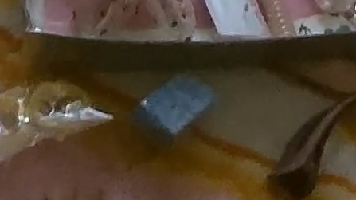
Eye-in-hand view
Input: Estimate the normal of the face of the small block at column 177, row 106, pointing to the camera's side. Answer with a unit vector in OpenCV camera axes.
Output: [0.21, -0.51, -0.84]
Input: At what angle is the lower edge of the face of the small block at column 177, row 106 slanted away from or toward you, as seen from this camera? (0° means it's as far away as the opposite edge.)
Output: 30 deg toward
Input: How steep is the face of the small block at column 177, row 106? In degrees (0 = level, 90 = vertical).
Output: 4 deg
